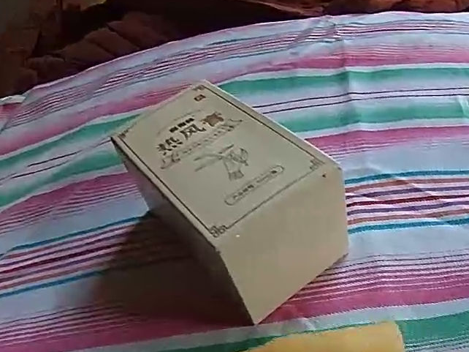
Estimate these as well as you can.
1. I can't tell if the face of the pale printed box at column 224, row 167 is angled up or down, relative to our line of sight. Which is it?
up
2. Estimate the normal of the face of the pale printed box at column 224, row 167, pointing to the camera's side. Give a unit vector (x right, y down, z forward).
x=-0.25, y=-0.72, z=-0.65
